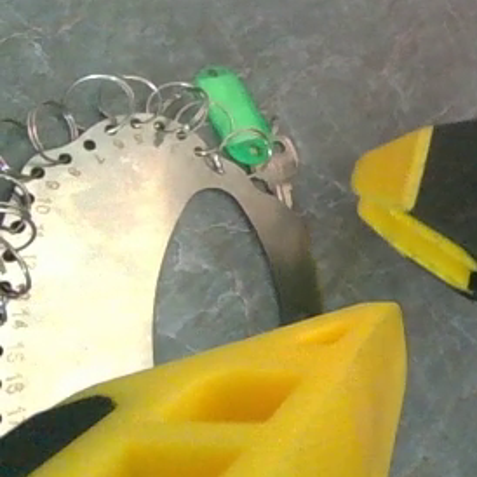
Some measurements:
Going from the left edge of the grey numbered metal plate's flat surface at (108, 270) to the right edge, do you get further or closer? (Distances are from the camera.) Further
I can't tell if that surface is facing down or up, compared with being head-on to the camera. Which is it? Up
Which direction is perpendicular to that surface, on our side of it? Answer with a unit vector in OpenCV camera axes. x=0.49, y=-0.25, z=-0.84
